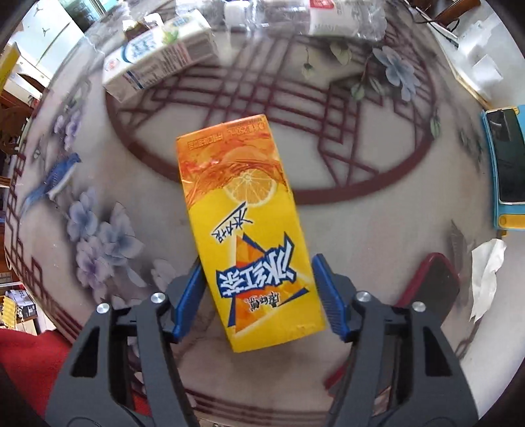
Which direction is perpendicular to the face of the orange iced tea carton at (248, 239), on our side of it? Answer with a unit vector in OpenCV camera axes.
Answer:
(0.04, -0.10, -0.99)
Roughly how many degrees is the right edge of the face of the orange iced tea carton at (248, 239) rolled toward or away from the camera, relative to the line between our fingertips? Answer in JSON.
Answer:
{"direction": "away", "degrees": 2}
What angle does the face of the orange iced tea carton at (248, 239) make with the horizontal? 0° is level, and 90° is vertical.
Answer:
3 degrees
